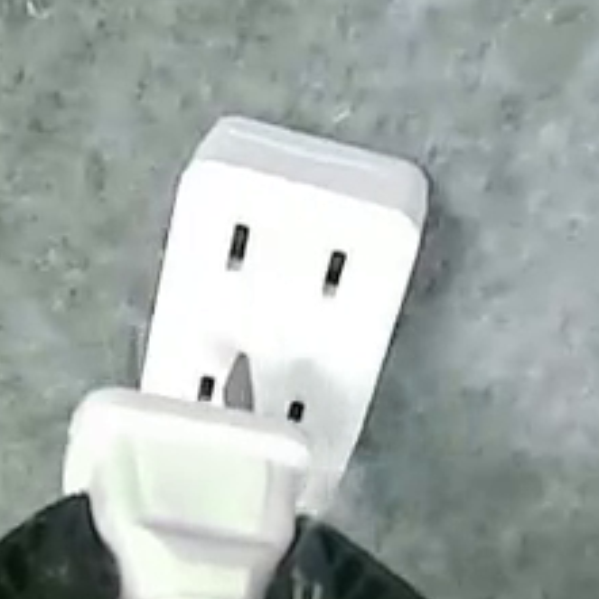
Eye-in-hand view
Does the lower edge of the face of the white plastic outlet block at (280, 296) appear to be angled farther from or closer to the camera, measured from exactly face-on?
Farther.
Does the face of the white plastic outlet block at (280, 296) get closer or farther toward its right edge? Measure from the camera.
Closer.
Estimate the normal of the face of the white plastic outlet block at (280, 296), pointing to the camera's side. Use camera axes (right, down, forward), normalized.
(-0.18, 0.41, -0.89)
